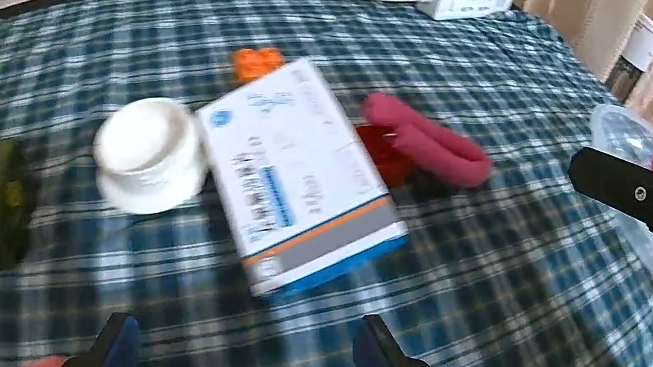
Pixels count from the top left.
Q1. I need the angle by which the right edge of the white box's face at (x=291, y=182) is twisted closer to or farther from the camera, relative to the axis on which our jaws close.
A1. 23° closer to the camera.

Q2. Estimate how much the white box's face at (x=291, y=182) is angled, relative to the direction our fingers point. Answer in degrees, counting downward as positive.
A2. -36

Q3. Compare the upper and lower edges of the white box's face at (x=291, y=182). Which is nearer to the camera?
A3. The lower edge.

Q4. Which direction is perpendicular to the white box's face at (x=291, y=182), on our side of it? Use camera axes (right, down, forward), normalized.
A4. x=-0.19, y=-0.39, z=-0.90

